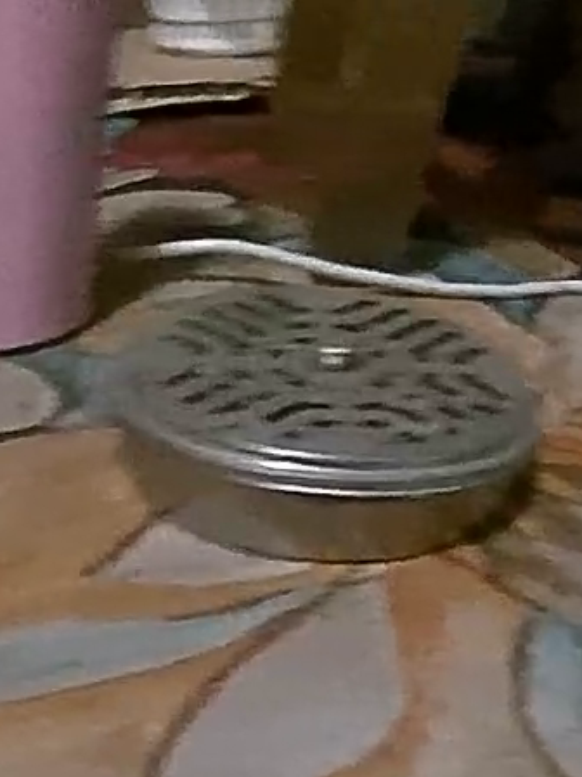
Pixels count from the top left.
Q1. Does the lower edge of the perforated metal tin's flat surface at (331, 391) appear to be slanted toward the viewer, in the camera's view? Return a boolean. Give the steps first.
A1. Normal (right, down, forward): x=0.12, y=-0.86, z=-0.49
Result: true

